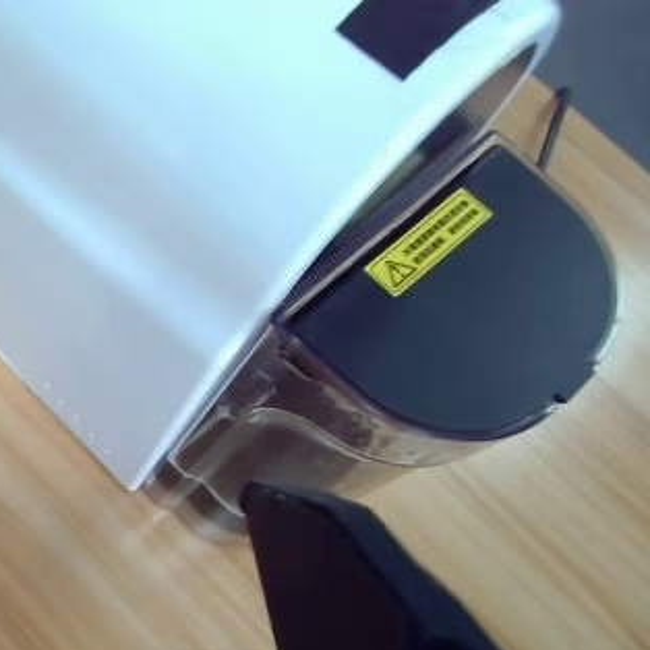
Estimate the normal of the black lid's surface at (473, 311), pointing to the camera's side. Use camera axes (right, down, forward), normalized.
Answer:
(0.41, -0.49, -0.77)
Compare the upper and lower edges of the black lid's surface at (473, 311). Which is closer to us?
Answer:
Lower.
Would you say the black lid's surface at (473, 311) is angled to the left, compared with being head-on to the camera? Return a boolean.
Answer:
False
